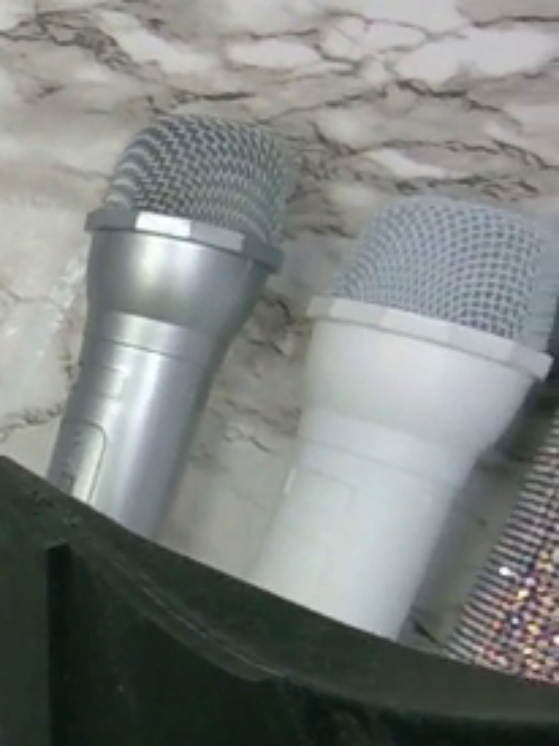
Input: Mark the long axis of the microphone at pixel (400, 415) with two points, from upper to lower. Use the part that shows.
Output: (477, 204) and (326, 615)
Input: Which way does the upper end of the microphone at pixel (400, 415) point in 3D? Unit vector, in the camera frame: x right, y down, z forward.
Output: x=0.29, y=-0.95, z=-0.09
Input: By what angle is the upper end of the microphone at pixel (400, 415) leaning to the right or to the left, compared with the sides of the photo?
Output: right by 20°
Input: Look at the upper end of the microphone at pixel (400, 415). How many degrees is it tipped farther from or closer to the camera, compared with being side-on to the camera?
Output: closer by 6°
